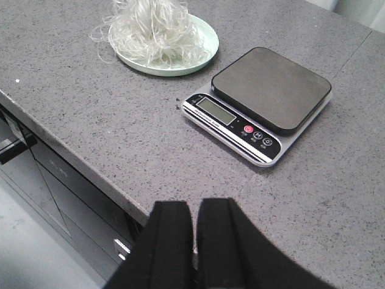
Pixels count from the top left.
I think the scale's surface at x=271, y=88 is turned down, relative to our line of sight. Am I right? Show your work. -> Normal (right, down, forward): [0.12, -0.62, -0.78]
Result: No
